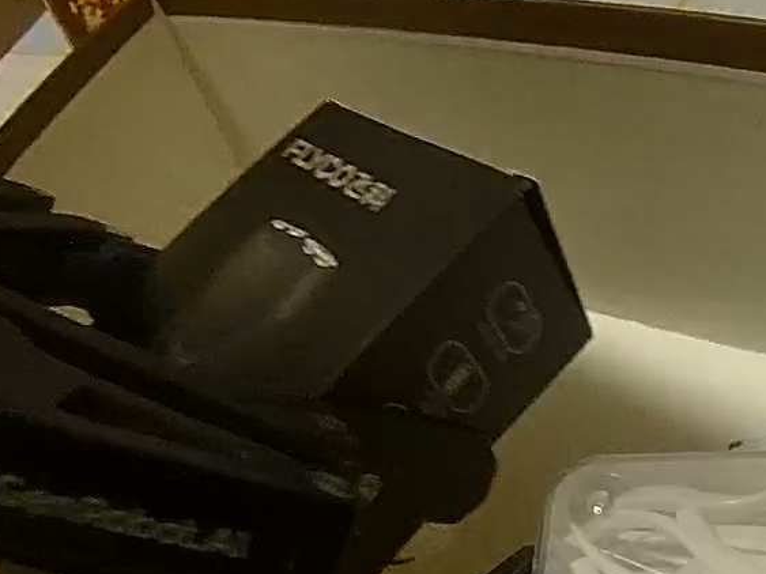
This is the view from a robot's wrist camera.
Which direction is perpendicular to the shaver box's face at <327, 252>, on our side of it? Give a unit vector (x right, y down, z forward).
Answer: [-0.43, -0.63, -0.65]
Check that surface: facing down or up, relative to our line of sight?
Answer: Up
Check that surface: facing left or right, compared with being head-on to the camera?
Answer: Left
